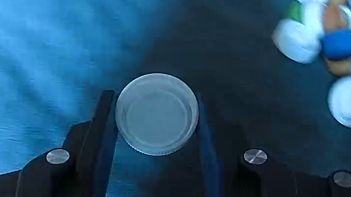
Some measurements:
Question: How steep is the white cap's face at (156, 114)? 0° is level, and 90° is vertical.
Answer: 19 deg

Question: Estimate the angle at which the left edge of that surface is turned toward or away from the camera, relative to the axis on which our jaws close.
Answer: 7 deg away

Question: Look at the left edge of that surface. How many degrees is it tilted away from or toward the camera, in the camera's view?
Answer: 6 deg away

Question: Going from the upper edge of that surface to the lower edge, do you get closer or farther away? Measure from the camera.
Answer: Closer

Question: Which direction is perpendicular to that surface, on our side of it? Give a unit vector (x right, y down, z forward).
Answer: [-0.04, -0.29, -0.95]

